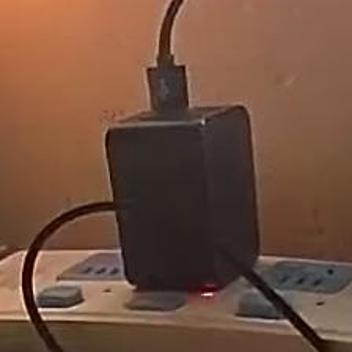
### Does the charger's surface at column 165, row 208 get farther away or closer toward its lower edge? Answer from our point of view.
farther away

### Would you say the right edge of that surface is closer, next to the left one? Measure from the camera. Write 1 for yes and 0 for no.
1

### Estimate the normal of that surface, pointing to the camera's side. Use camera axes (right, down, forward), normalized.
[-0.34, 0.25, -0.91]

